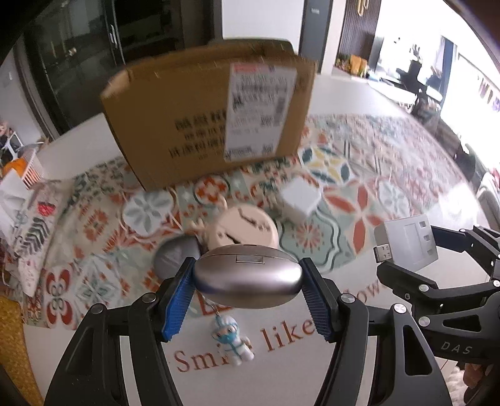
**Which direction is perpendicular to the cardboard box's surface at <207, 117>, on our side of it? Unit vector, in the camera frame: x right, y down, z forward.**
x=0.35, y=0.78, z=-0.51

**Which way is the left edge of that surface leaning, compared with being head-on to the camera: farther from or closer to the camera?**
Closer.

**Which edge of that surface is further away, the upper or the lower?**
Lower.

